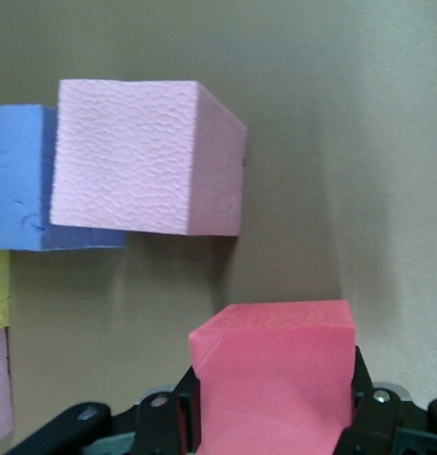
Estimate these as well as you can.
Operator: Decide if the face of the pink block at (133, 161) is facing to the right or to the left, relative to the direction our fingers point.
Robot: Left
